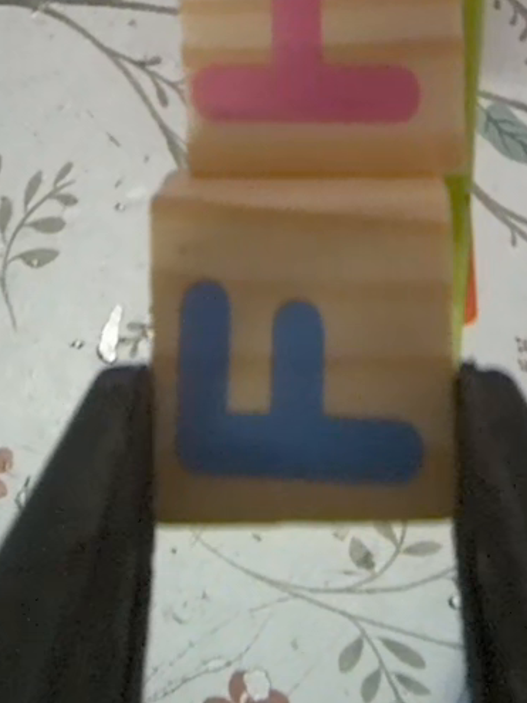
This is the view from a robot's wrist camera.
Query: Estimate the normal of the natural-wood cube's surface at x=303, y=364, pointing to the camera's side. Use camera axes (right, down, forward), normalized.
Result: (-0.09, 0.31, -0.95)
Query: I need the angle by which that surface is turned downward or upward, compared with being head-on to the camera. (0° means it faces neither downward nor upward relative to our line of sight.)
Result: 19 degrees down
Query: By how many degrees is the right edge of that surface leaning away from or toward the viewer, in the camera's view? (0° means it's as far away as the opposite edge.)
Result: 3 degrees toward
